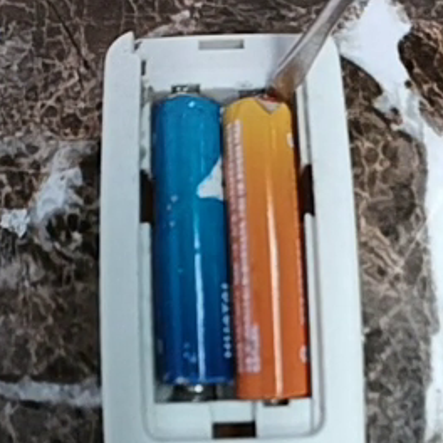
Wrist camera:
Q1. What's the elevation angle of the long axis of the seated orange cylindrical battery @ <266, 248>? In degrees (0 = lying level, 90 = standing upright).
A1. 0 deg

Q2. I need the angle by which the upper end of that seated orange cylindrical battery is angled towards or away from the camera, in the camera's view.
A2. away by 13 deg

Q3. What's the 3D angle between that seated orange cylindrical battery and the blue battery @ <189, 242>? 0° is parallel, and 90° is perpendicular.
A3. 0 deg

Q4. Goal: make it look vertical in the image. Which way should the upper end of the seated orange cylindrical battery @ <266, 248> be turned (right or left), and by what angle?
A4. turn it right by 3 deg

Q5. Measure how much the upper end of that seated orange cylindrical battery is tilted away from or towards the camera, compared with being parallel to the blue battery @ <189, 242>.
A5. 0 deg

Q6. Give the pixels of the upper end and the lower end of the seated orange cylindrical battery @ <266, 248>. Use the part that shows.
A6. <256, 97> and <273, 400>

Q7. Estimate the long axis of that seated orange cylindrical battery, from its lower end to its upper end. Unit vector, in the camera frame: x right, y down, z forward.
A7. (-0.04, -0.96, 0.26)

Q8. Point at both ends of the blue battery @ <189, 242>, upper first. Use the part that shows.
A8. <185, 94> and <195, 390>

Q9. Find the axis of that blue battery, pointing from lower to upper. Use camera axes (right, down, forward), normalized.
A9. (-0.04, -0.96, 0.26)

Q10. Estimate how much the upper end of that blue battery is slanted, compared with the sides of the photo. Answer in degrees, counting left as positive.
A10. 2

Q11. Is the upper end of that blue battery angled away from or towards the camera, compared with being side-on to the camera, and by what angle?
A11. away by 14 deg

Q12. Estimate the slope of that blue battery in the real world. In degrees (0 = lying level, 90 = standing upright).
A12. 0 deg

